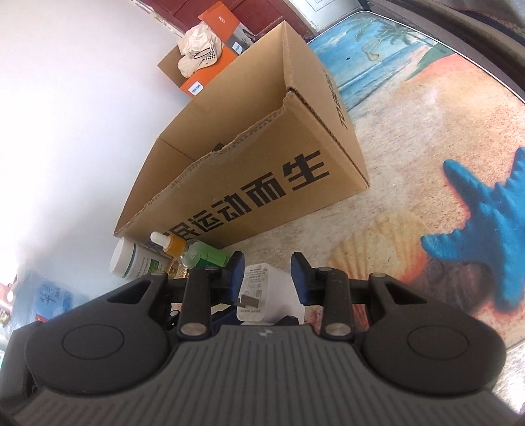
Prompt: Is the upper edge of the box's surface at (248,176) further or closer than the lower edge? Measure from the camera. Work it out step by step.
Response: Normal (right, down, forward): x=-0.03, y=0.85, z=-0.53
Result: Closer

